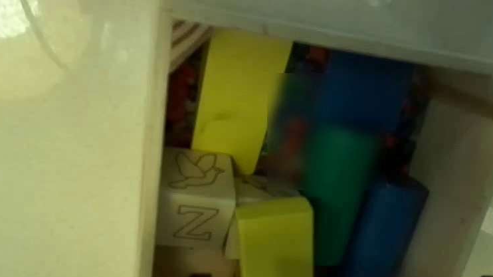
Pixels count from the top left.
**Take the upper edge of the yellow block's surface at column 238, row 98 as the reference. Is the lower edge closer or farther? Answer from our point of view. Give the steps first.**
Normal (right, down, forward): [0.07, 0.50, -0.86]
Result: Farther.

